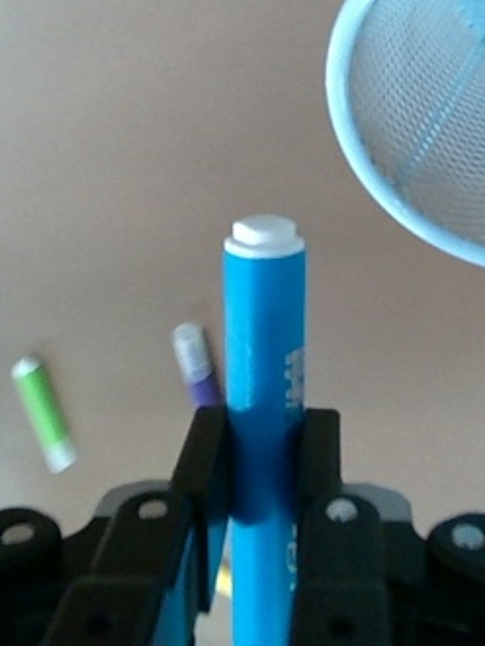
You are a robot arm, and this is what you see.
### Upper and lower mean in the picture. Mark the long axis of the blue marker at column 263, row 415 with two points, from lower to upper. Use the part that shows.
column 264, row 645 and column 262, row 216

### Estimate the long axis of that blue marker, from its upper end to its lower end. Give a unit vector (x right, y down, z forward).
[0.02, 0.93, 0.36]

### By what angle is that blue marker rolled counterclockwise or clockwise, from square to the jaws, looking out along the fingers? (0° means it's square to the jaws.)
1 degree CW

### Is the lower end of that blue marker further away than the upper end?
Yes

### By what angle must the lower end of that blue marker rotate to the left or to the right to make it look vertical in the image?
0 degrees

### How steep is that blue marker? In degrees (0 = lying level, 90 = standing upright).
25 degrees

